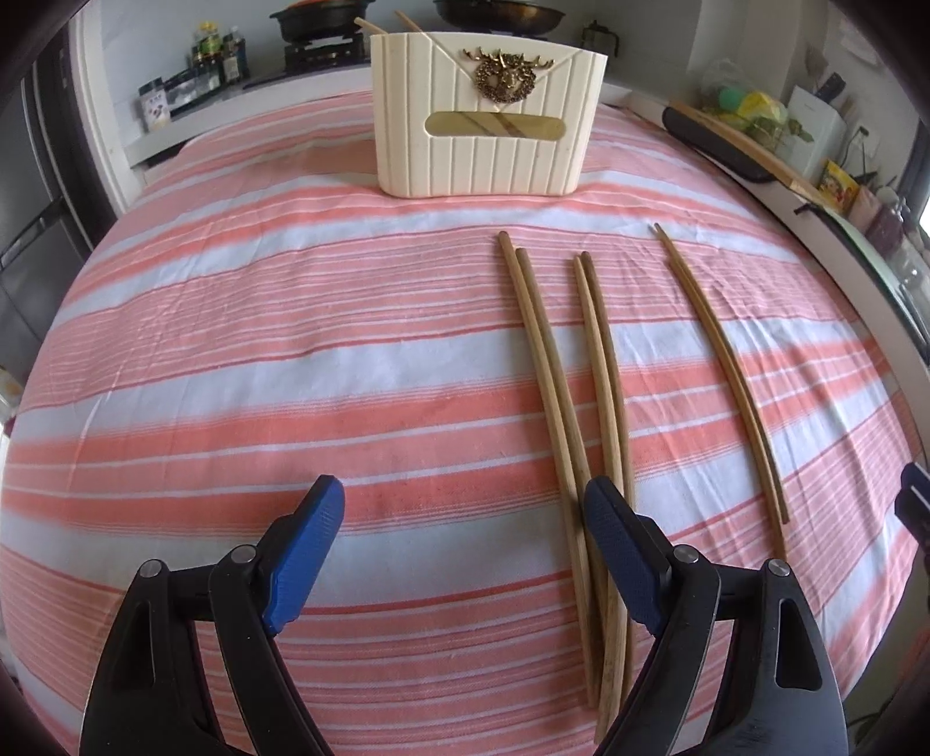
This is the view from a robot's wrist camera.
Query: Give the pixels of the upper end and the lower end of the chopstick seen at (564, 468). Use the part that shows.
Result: (506, 230) and (593, 706)
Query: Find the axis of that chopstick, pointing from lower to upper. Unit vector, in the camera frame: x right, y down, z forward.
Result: [-0.08, -0.84, 0.54]
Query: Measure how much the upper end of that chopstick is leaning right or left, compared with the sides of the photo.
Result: 10° left
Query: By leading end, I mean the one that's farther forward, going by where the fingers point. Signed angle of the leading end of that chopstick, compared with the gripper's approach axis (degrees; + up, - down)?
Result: 43
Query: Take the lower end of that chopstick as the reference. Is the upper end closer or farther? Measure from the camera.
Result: farther
